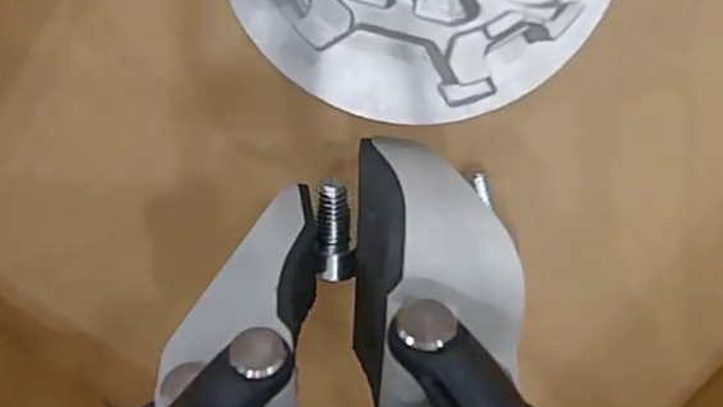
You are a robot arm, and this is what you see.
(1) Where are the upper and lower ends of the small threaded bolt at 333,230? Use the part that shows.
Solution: 330,177 and 336,283
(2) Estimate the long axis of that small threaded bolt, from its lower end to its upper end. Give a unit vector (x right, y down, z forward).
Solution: [-0.07, -0.99, 0.14]
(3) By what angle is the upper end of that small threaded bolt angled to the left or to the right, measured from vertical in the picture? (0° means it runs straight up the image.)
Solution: 3 degrees left
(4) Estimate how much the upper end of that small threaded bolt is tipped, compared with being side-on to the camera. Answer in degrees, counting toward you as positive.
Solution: -6
